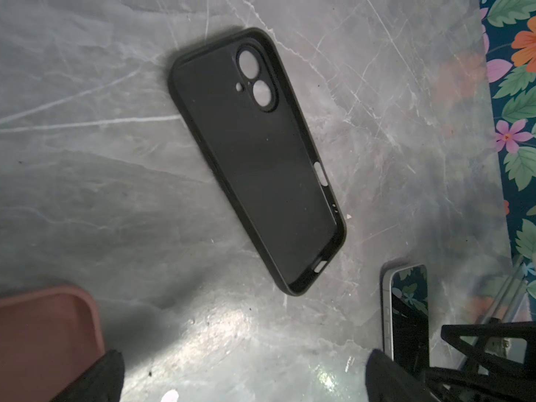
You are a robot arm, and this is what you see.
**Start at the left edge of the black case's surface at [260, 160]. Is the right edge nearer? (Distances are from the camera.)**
No

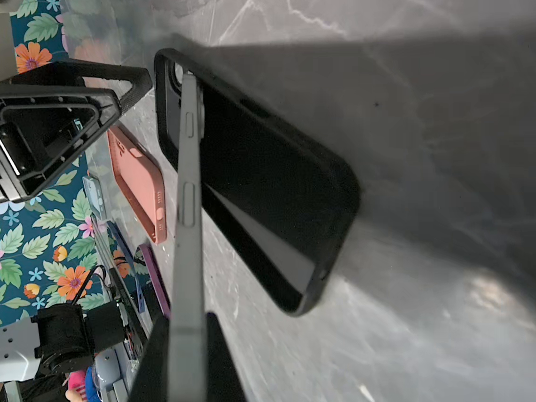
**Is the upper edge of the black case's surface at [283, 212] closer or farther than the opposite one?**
Closer

